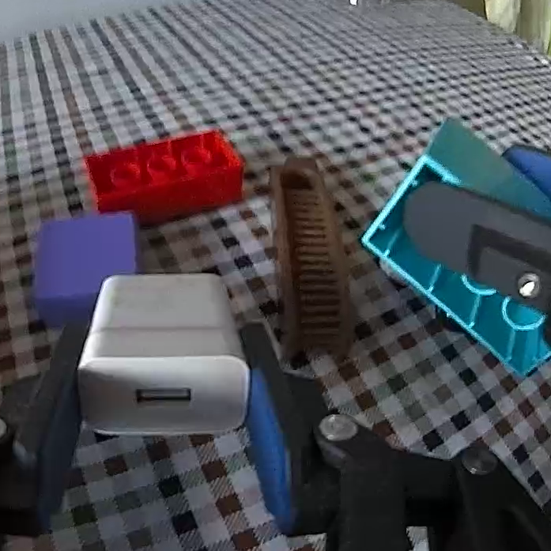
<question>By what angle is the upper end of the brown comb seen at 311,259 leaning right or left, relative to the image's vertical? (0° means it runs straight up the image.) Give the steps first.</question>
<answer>Ends: upper 293,157; lower 325,362
Result: left by 9 deg</answer>
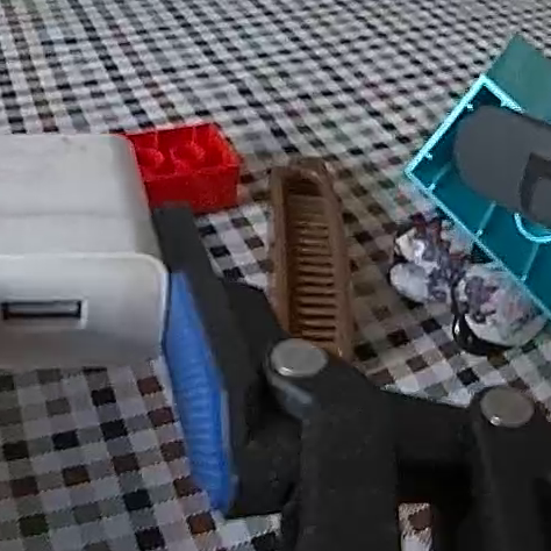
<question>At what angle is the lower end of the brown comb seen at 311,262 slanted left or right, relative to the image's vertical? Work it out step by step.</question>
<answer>Ends: lower 320,365; upper 297,160
Result: right by 6 deg</answer>
